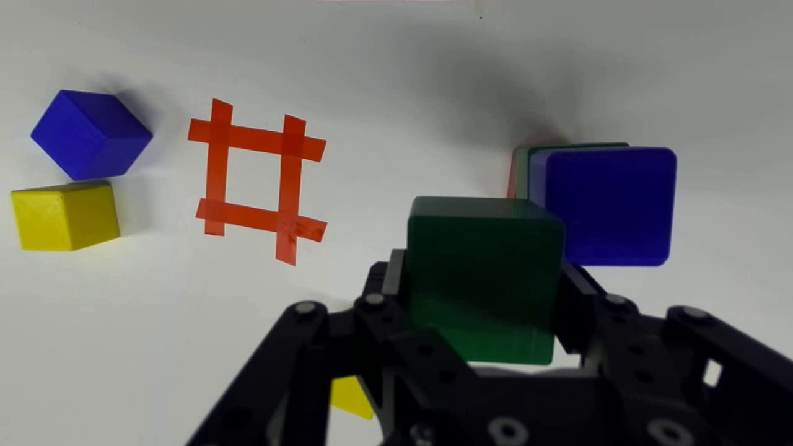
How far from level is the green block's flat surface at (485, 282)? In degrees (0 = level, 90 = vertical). 2 degrees.
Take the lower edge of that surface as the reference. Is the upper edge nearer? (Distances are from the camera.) Yes.
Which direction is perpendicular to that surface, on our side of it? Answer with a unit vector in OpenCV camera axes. (-0.11, 0.19, -0.98)
